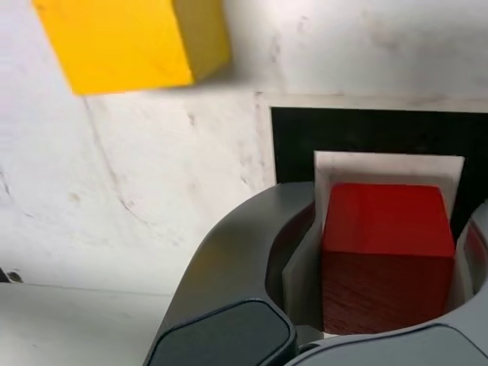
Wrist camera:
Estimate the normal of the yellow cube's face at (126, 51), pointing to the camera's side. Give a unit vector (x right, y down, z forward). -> [-0.23, 0.39, -0.89]
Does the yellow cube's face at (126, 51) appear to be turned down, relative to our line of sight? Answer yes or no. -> yes
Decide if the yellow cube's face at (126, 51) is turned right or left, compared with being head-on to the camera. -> left
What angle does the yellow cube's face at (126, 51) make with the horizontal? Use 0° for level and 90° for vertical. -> 5 degrees
